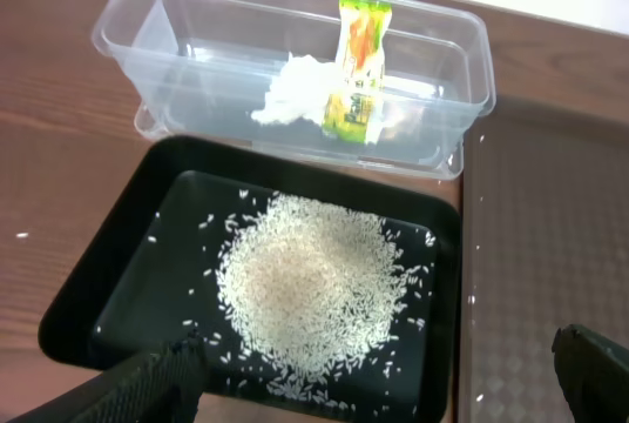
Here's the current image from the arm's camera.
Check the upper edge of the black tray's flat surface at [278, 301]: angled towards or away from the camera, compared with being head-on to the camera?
Away.
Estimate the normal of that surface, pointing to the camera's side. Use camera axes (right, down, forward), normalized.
x=0.02, y=-0.47, z=-0.88
